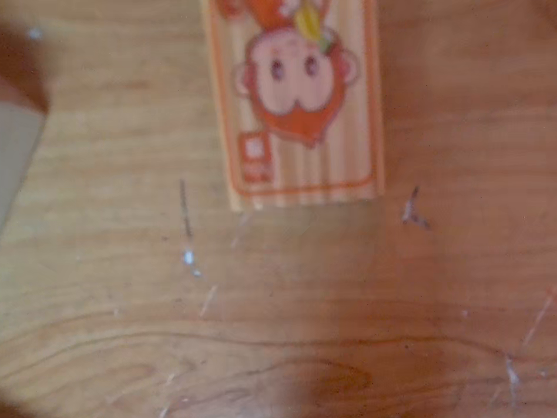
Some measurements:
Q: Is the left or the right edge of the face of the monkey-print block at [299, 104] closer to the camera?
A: Right.
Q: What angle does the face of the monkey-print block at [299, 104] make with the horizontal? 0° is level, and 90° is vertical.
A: 2°.
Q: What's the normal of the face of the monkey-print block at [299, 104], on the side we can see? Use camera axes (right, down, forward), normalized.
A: [-0.23, -0.05, -0.97]
